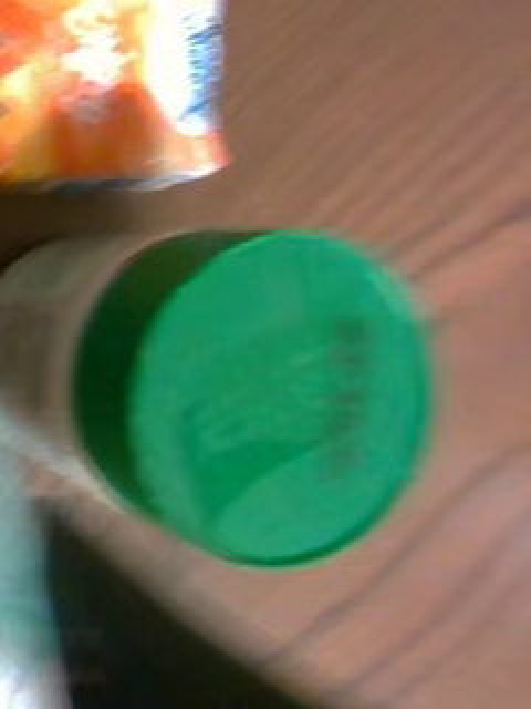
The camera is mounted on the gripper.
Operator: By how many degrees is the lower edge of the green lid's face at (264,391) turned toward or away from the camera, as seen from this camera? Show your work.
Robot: Normal (right, down, forward): [0.56, 0.07, -0.82]
Result: 8° away
